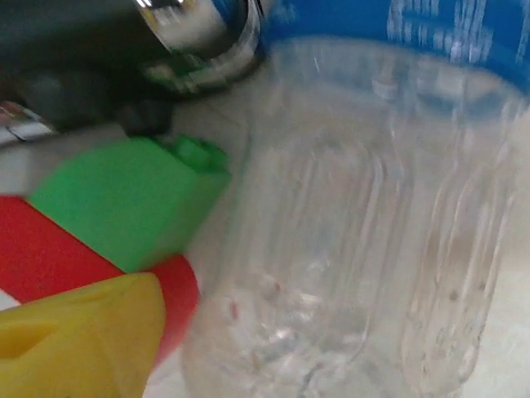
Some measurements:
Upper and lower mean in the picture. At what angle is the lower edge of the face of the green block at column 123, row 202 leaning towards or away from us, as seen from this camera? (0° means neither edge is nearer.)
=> 1° towards us
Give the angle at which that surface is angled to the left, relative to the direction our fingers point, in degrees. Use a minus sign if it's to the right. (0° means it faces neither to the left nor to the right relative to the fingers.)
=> -5
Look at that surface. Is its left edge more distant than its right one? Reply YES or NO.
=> YES
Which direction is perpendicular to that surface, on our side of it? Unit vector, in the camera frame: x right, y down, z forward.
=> x=-0.12, y=-0.01, z=-0.99
